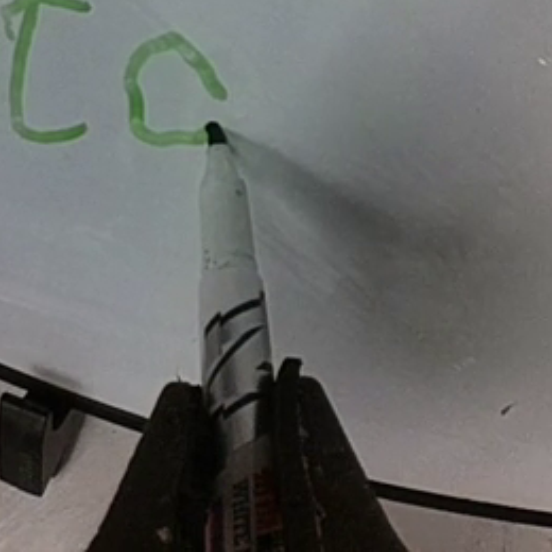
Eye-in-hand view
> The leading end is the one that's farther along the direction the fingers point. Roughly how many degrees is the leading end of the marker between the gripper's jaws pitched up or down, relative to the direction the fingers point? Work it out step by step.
Ends: upper (220, 123); lower (250, 548)
Axis, lower to upper (right, down, forward): x=-0.10, y=-0.69, z=0.71
Fingers: x=-0.05, y=-0.70, z=0.71
Result: 0°
